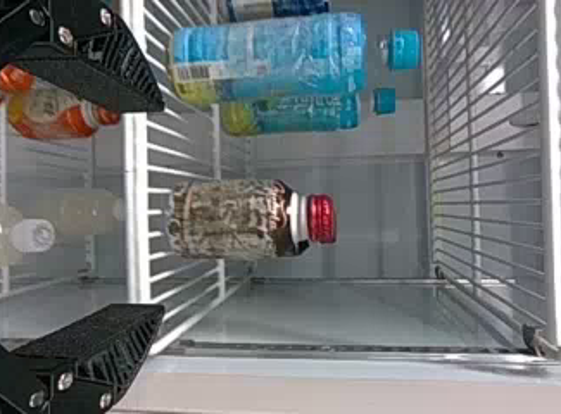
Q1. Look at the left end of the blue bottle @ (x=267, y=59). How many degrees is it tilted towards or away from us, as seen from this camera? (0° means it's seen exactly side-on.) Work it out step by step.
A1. Ends: left (x=168, y=70); right (x=365, y=50)
Axis, right to left (right, down, forward): (-0.98, 0.04, 0.18)
Result: 11 deg away.

